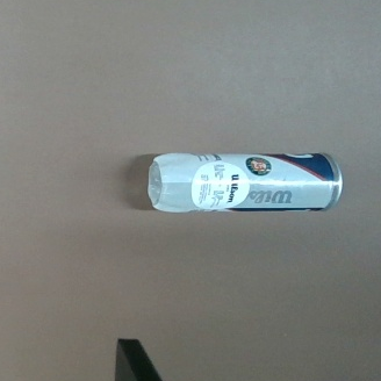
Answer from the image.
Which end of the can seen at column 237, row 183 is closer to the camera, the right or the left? left
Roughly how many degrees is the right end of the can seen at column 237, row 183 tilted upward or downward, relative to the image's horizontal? 1° up
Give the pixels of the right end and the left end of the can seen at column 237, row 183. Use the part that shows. column 342, row 181 and column 149, row 185
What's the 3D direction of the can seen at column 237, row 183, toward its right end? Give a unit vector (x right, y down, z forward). x=0.93, y=-0.02, z=0.36
